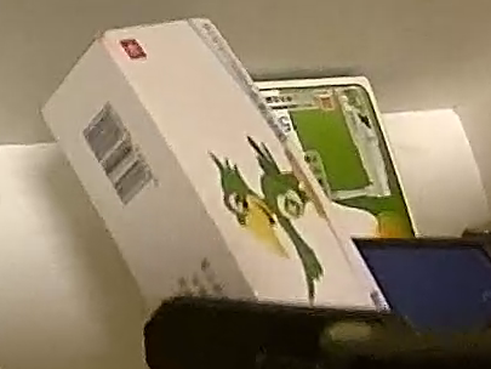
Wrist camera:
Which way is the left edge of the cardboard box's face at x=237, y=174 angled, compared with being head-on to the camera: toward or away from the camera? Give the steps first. Normal (right, down, forward): [0.61, -0.54, -0.59]
Result: Toward
